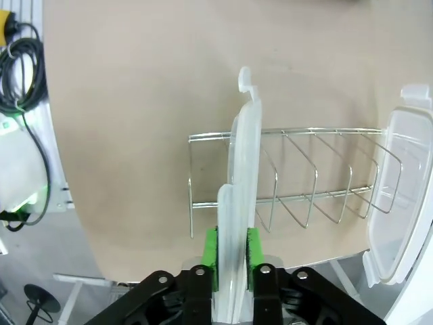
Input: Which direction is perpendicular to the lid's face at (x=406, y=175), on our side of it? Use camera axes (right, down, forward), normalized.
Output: x=-0.95, y=0.00, z=0.31
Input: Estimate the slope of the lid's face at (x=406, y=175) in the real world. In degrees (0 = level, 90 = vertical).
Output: 69 deg
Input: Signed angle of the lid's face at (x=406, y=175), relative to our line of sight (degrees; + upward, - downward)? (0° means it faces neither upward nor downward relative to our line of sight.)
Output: 1
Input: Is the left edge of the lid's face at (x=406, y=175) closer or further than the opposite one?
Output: further
